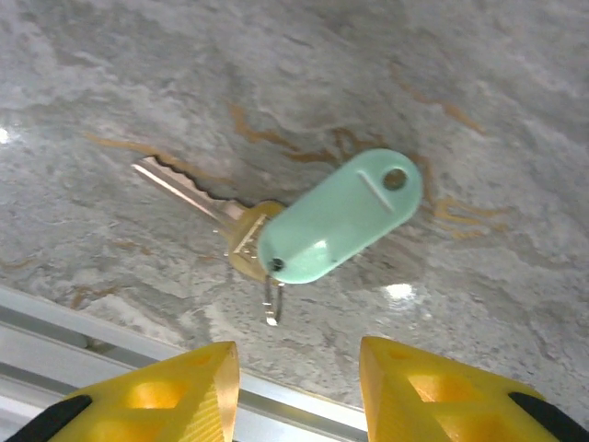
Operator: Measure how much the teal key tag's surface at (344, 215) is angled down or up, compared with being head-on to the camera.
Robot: down by 24 degrees
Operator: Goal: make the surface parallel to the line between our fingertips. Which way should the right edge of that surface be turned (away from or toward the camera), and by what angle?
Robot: turn it away from the camera by 6 degrees
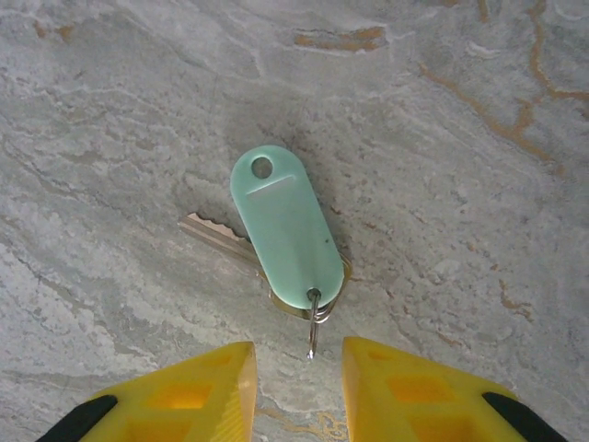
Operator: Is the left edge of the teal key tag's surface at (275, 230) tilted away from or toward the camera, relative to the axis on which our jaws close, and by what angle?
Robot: away from the camera by 3 degrees
